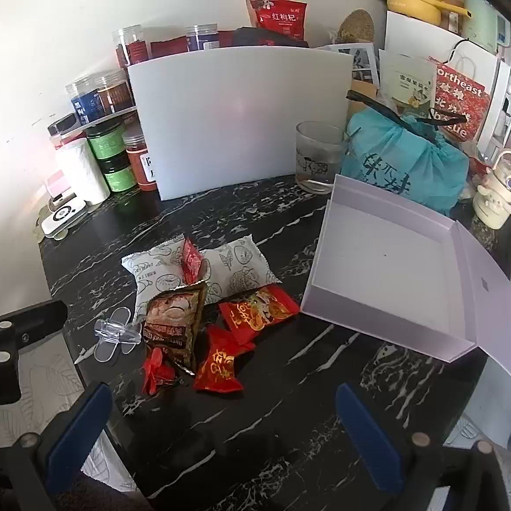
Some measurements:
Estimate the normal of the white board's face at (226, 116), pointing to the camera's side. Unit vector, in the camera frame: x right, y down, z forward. (0.29, 0.68, -0.68)
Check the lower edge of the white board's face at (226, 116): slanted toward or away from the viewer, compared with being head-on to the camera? away from the viewer
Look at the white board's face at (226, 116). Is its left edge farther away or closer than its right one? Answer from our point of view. closer
